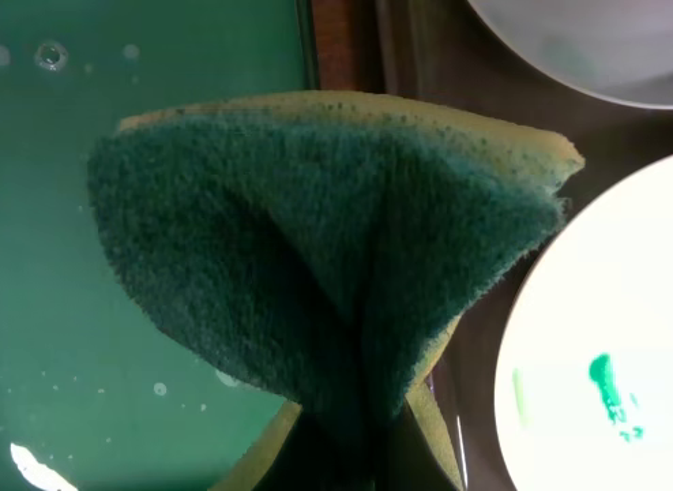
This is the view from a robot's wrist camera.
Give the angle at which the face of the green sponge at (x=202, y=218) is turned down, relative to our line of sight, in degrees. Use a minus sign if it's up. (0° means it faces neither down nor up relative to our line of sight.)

11

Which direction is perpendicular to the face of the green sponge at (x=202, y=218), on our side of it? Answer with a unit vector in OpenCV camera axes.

(-0.05, 0.24, -0.97)

